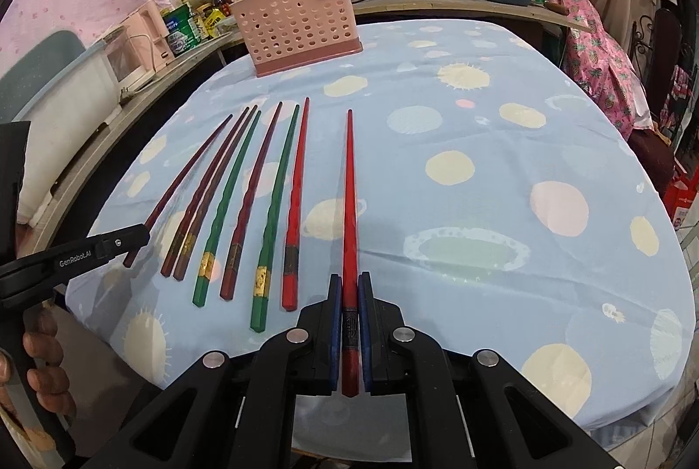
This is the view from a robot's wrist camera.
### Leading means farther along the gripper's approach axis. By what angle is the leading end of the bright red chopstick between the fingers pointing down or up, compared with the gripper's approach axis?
26° up.

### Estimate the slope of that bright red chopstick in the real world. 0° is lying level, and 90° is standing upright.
11°.

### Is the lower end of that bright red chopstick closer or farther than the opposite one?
Closer.

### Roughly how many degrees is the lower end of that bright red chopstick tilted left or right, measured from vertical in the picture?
0°.

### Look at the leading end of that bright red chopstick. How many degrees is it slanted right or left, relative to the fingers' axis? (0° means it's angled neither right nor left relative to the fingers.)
0°.

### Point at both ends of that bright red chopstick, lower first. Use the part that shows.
<351, 397> and <349, 109>

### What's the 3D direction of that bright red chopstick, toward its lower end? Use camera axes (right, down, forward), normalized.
[0.00, 0.71, -0.71]

